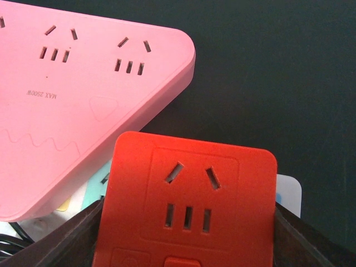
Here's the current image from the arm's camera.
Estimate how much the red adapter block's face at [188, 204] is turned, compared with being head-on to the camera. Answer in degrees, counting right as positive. 4
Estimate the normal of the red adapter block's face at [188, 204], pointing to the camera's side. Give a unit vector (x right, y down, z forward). (0.03, -0.20, -0.98)
